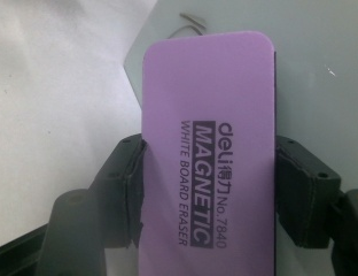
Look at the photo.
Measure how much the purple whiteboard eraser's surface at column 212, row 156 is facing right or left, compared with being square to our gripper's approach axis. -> left by 15 degrees
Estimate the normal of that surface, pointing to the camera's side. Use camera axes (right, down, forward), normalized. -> [-0.25, -0.10, -0.96]
